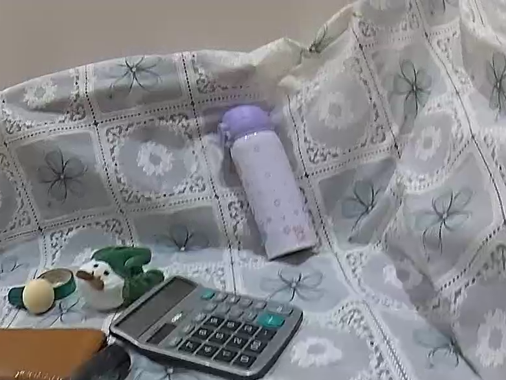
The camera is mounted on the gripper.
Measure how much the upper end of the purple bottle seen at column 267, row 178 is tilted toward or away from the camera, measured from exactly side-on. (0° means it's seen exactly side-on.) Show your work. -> Ends: upper column 239, row 105; lower column 292, row 253
Axis, lower to upper (right, down, forward): [-0.30, -0.93, 0.23]
Result: 14° away from the camera.
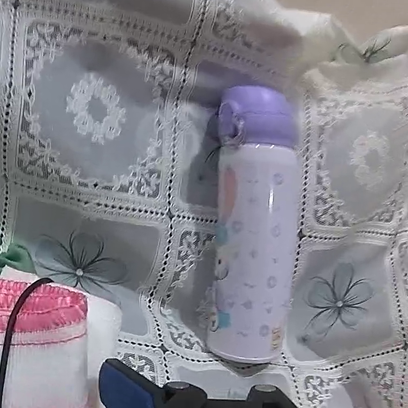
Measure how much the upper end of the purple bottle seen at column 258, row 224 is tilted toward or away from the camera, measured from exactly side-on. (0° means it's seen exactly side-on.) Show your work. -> Ends: upper column 257, row 86; lower column 238, row 362
Axis, lower to upper (right, down, forward): [0.07, -1.00, 0.00]
Result: 3° toward the camera.
